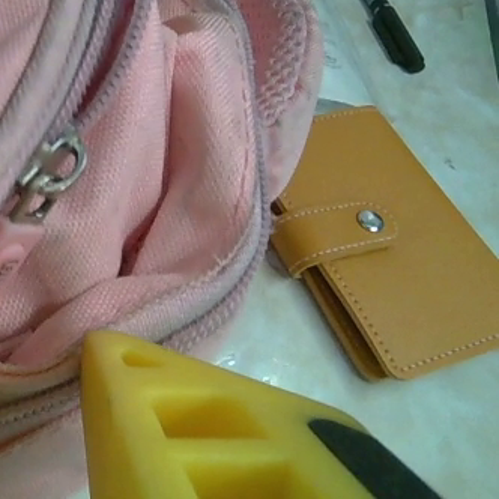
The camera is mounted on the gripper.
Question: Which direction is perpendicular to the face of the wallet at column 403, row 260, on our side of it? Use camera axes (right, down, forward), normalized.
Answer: x=0.44, y=-0.47, z=-0.77

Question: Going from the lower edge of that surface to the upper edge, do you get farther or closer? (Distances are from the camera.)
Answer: farther

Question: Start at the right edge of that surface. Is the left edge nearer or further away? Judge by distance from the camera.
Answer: nearer

